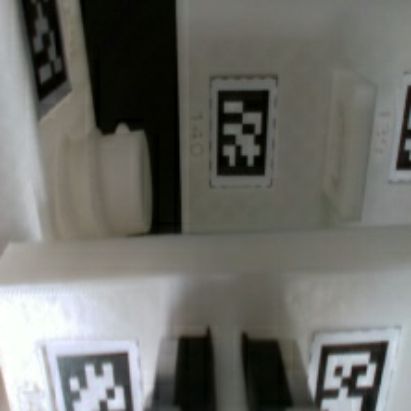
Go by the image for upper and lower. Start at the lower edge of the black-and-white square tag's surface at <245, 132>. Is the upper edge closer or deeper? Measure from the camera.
closer
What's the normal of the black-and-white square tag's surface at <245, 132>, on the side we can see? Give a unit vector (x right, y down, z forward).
x=0.00, y=0.39, z=-0.92
